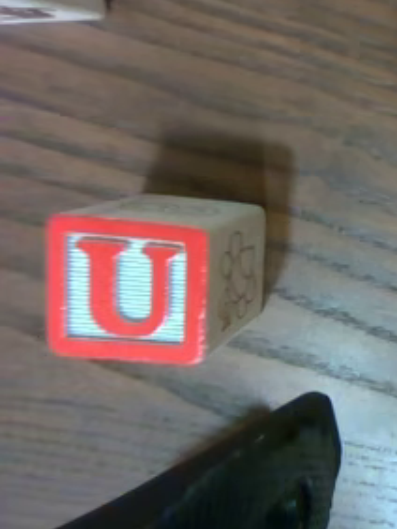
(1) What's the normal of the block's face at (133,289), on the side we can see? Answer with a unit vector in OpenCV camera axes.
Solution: (-0.44, 0.23, -0.87)
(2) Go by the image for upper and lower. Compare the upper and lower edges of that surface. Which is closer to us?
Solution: Upper
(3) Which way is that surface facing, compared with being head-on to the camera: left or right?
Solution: Left
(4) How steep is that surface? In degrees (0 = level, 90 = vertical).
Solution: 0 deg
